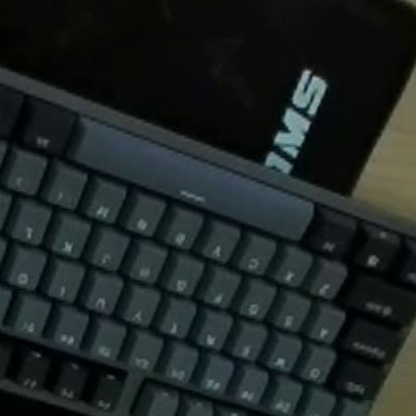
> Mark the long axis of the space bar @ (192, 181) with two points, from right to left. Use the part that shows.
(308, 225) and (76, 137)
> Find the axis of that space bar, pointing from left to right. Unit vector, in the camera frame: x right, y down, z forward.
[0.89, 0.34, 0.31]
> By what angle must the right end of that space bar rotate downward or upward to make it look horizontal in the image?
Turn it 21° up.
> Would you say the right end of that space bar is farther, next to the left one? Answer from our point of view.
Yep.
